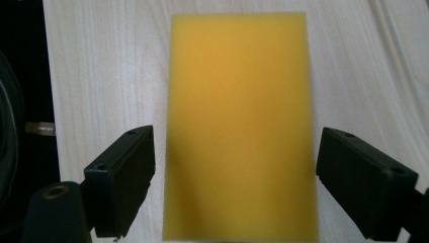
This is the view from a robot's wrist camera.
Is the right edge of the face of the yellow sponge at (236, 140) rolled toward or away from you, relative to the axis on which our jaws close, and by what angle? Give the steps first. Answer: Normal (right, down, forward): (-0.04, -0.10, -0.99)
Line between the fingertips: (1.00, 0.01, 0.01)
Result: Toward me by 3 degrees
